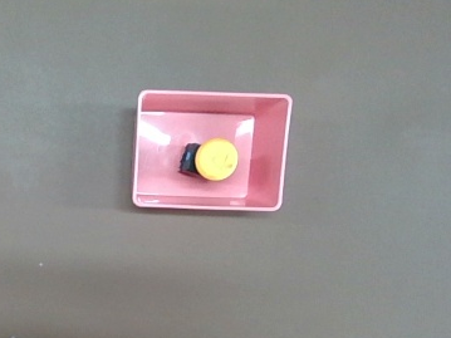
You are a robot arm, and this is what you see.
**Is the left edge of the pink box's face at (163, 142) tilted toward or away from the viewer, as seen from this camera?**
Toward the viewer.

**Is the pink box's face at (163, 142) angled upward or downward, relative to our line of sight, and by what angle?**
4° upward.

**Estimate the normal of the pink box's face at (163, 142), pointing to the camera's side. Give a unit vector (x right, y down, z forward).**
(0.30, -0.01, -0.95)

